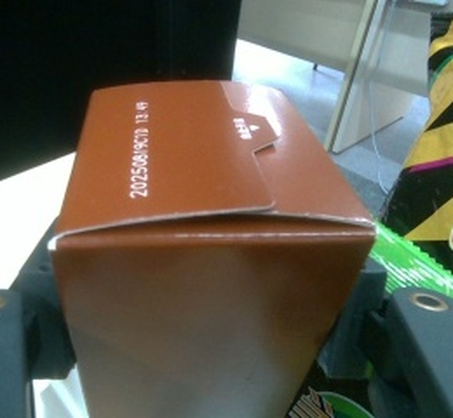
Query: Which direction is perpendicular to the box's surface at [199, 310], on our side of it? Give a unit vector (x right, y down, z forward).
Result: x=0.18, y=0.60, z=-0.78
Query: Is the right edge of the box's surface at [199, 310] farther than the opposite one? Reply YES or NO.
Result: YES
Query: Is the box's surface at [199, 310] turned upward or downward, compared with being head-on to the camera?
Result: down
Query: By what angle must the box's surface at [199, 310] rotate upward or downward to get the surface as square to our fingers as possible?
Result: turn it up by 20°
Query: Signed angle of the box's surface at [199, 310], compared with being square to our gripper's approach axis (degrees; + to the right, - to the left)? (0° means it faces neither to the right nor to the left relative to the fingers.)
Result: 1
